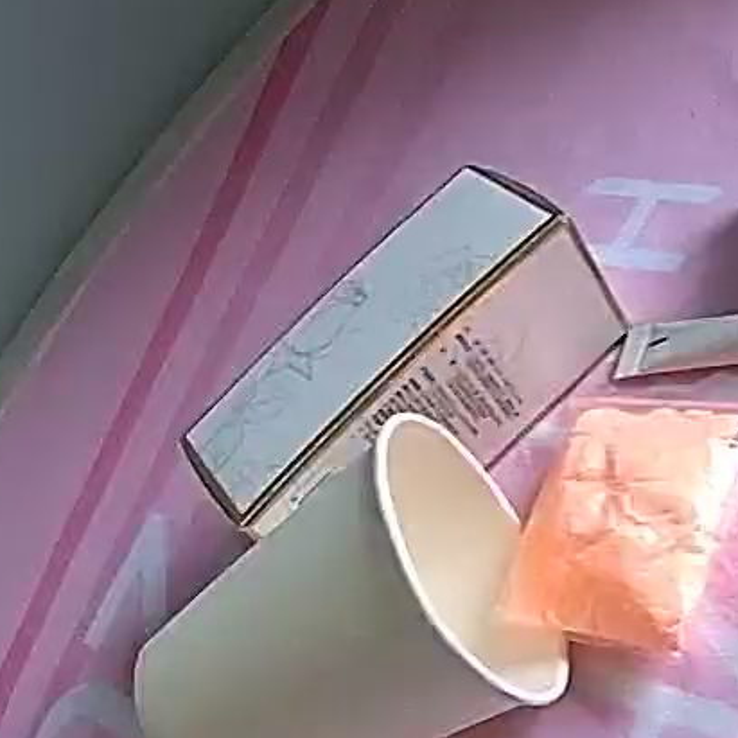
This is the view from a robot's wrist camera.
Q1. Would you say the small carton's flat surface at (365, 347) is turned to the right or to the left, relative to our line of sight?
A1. left

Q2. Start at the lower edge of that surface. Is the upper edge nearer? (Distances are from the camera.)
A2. no

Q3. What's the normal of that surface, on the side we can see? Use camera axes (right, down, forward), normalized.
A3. x=-0.51, y=-0.58, z=-0.63

